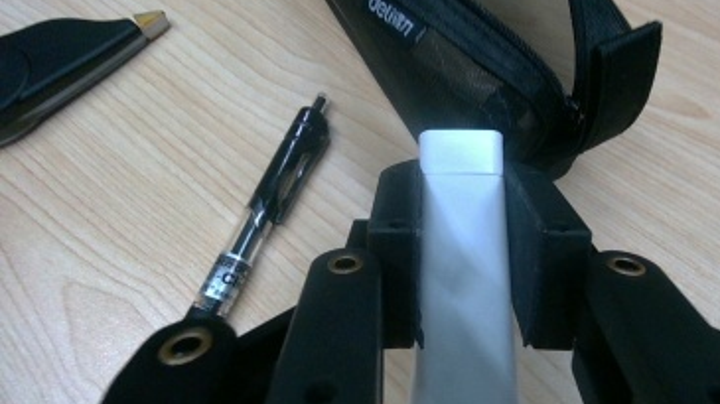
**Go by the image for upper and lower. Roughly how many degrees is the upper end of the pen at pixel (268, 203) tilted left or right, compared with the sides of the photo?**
Right by 30°

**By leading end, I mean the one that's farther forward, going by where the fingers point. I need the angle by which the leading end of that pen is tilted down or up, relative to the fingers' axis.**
Up by 43°

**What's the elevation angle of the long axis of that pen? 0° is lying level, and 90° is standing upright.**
0°

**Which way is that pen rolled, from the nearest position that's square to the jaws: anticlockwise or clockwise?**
Clockwise

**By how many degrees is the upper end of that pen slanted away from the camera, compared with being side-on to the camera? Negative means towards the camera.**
18

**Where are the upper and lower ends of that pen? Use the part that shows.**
(329, 98) and (201, 321)

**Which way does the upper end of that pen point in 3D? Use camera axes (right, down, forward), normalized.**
x=0.38, y=-0.84, z=0.37

